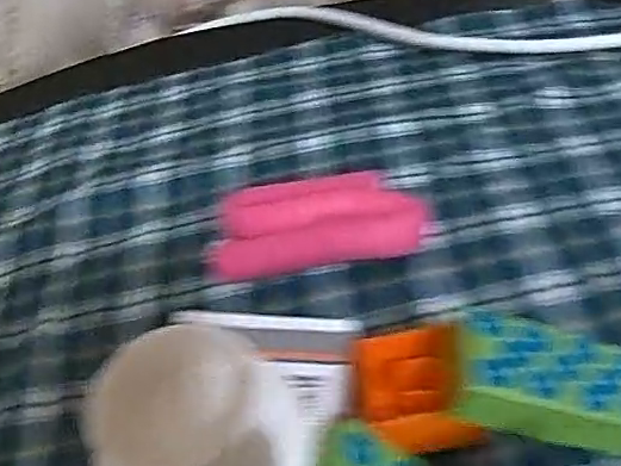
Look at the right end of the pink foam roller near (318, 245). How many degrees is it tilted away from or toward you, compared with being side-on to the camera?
toward by 7 degrees
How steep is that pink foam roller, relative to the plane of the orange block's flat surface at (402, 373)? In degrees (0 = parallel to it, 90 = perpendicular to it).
5 degrees
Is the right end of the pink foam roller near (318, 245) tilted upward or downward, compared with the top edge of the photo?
up
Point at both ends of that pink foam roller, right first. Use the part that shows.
(430, 222) and (208, 269)
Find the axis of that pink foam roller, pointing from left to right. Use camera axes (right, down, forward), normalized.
[0.97, -0.20, -0.14]
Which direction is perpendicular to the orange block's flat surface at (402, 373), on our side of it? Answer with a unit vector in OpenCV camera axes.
[-0.15, -0.71, -0.69]
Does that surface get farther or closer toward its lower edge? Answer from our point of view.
closer
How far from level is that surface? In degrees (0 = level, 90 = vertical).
4 degrees
